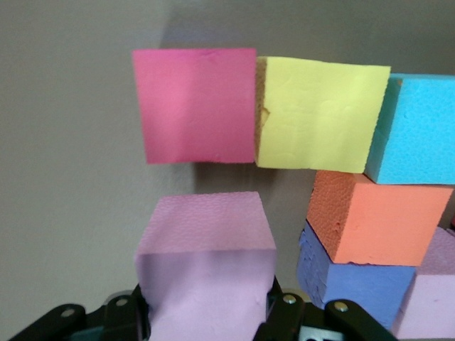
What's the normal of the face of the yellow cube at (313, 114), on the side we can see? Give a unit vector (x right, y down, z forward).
x=0.00, y=0.37, z=-0.93
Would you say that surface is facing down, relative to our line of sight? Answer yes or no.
yes
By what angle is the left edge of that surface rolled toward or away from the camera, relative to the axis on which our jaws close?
0°
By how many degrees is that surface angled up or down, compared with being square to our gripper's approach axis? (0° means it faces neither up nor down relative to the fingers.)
15° down
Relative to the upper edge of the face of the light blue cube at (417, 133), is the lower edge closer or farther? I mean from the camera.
farther
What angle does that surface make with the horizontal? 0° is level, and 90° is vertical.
3°
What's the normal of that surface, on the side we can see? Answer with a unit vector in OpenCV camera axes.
x=-0.03, y=0.40, z=-0.92
